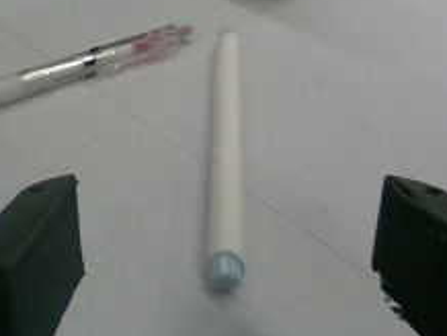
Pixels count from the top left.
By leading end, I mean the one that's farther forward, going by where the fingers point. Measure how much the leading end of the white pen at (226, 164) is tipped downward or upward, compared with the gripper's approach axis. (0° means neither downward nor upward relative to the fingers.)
up by 29°
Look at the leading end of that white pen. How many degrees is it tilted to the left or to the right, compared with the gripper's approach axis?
right by 4°
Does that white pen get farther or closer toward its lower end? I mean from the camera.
closer
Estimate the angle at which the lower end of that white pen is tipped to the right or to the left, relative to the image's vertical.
left by 1°
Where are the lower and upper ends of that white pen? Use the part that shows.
(224, 292) and (227, 33)
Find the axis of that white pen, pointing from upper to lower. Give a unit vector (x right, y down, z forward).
(-0.01, 0.71, -0.70)
